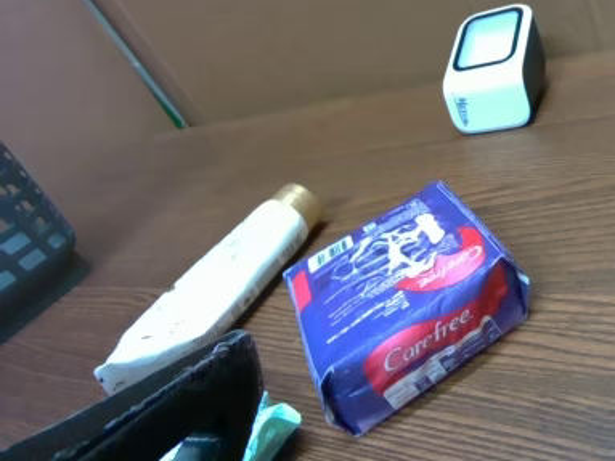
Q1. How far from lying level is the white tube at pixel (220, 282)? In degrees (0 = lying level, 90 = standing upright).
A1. 3 degrees

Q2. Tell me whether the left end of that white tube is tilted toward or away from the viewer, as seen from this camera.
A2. toward

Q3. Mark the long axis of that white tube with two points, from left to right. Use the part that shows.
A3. (105, 390) and (313, 196)

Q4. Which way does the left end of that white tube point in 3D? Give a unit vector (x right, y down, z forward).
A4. (-0.60, 0.64, -0.48)

